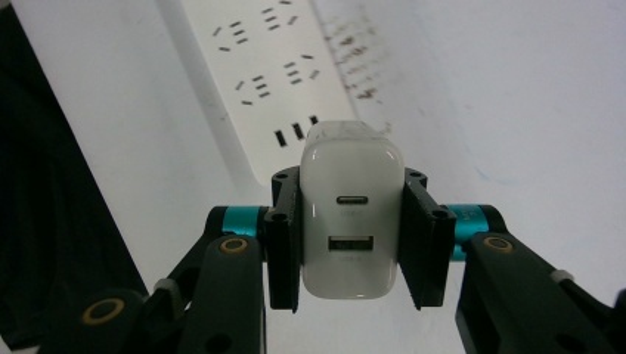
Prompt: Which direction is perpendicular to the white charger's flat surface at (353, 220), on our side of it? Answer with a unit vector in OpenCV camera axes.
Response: [-0.01, 0.26, -0.97]

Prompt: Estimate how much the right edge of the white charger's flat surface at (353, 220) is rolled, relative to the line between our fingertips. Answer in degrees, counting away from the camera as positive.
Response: -1

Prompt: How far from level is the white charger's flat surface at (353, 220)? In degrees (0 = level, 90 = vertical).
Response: 10°

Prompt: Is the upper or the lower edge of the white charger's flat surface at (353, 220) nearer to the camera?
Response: the upper edge

